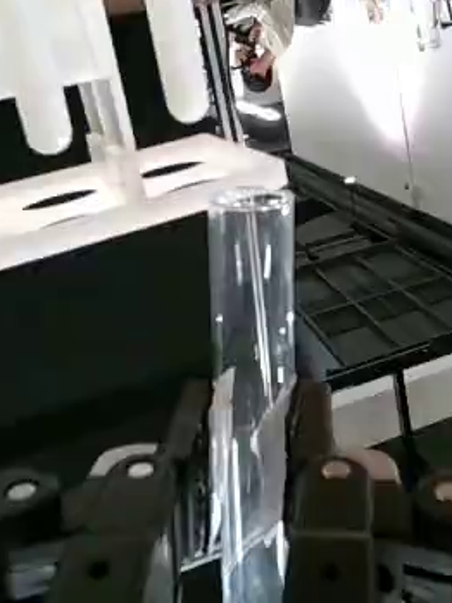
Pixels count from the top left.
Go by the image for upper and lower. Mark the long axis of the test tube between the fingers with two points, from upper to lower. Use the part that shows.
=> (x=253, y=188) and (x=247, y=602)
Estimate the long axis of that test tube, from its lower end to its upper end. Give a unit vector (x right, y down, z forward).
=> [0.00, -0.96, -0.28]
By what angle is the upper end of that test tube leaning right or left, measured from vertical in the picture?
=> right by 1°
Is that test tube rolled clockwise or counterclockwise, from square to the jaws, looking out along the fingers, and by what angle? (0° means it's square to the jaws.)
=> clockwise by 2°
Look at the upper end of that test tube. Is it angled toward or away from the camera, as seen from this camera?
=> toward
